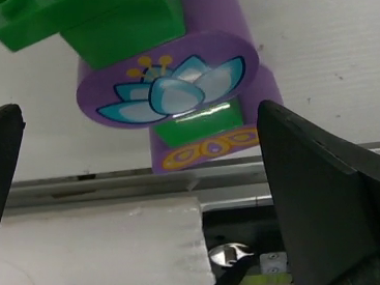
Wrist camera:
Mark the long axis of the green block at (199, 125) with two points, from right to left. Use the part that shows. (241, 110) and (157, 140)
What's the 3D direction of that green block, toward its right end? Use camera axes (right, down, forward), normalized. [0.92, -0.31, -0.25]
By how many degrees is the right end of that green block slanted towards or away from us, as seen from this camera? 13° towards
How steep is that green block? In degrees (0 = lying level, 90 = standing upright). 0°
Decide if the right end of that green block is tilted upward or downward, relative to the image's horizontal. Up
